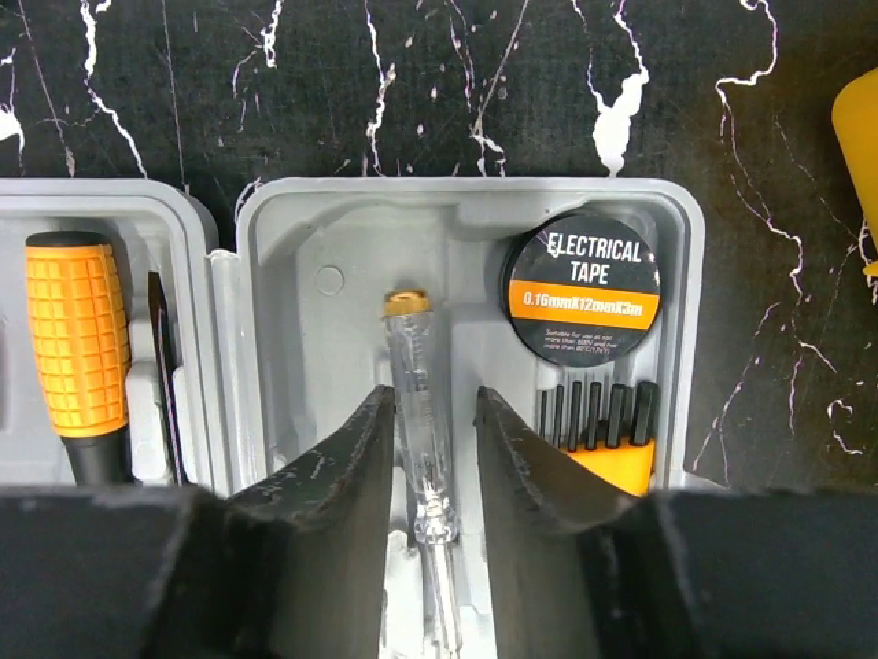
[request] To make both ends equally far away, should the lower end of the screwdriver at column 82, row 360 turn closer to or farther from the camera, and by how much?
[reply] Turn it 16 degrees closer to the camera
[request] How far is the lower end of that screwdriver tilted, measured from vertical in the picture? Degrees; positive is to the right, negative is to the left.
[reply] 6
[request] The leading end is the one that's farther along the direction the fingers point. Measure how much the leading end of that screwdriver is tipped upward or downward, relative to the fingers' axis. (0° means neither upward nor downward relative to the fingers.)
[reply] 54 degrees up
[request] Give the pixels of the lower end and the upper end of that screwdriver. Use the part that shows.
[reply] column 96, row 488 and column 68, row 231
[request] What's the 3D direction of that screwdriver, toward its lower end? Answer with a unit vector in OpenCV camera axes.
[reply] [-0.05, 0.97, 0.22]
